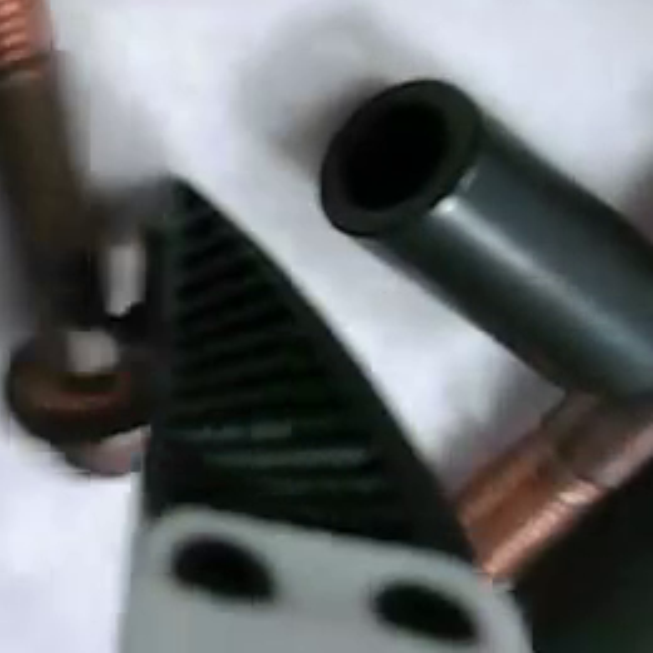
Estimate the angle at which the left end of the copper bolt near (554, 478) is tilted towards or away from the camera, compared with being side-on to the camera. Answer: Away by 23 deg
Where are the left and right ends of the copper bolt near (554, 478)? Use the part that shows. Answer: (465, 552) and (644, 401)
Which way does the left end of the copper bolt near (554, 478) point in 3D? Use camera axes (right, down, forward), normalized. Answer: (-0.61, 0.67, 0.42)
